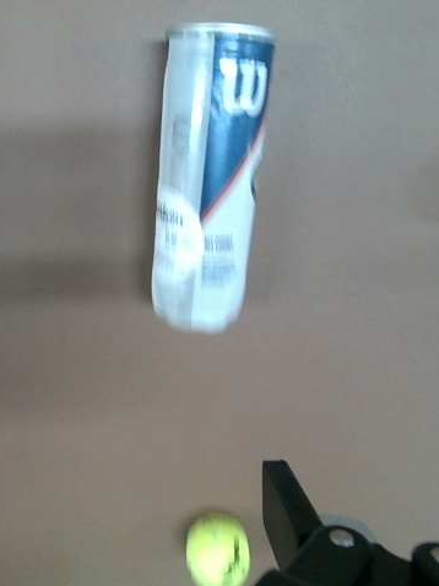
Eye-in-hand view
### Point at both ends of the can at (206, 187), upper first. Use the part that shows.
(221, 23) and (192, 331)

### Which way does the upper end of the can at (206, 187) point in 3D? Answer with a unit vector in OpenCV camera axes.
[0.10, -0.94, -0.33]

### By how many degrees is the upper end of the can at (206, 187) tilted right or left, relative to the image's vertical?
5 deg right.

